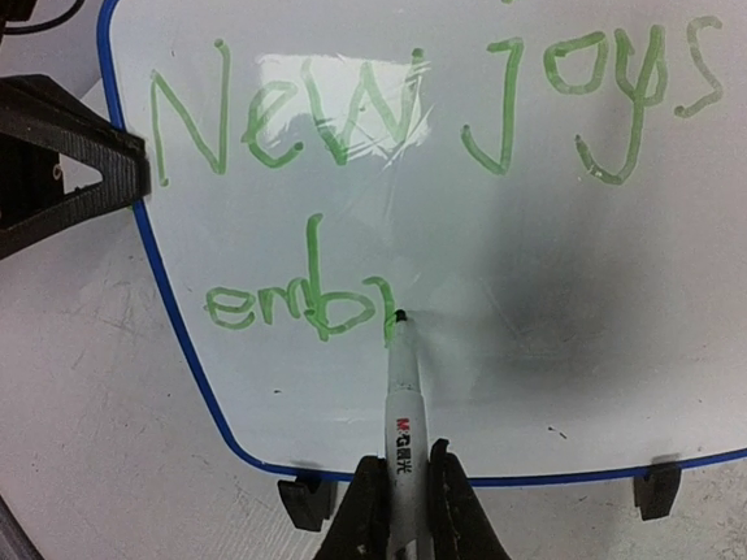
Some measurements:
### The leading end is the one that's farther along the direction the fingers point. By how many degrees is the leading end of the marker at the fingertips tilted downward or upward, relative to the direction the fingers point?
Down by 1 deg.

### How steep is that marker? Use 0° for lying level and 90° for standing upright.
32 deg.

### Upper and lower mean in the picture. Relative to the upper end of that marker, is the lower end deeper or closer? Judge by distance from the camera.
Closer.

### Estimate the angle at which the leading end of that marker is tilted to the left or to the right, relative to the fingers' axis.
Left by 1 deg.

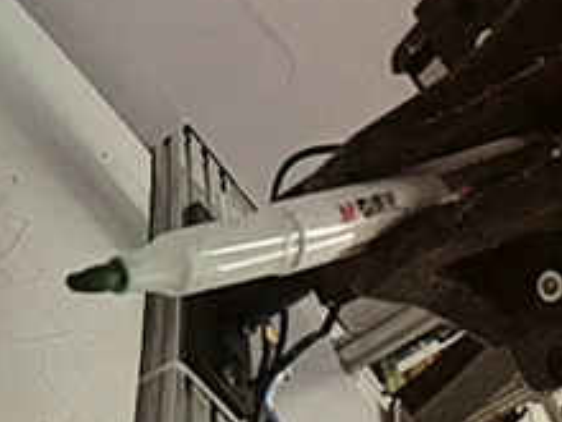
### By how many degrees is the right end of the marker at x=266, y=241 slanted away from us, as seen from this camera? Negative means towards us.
46

